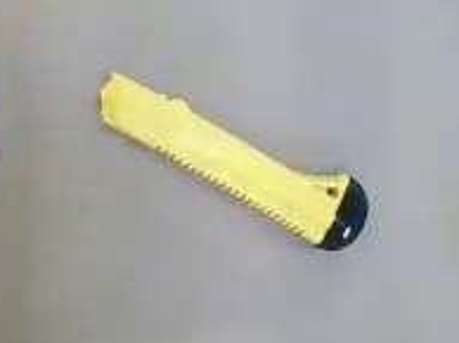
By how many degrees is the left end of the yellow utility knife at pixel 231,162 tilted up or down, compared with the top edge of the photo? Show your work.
Ends: left 99,97; right 358,235
Result: 28 deg up

